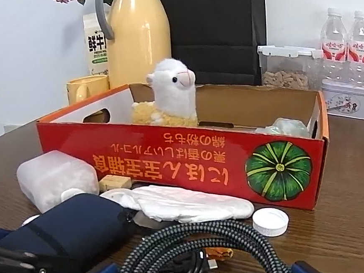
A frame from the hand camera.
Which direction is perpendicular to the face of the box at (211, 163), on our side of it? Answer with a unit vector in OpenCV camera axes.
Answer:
x=-0.37, y=0.35, z=-0.86
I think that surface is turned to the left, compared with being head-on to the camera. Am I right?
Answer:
yes
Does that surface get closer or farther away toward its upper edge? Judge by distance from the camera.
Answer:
closer
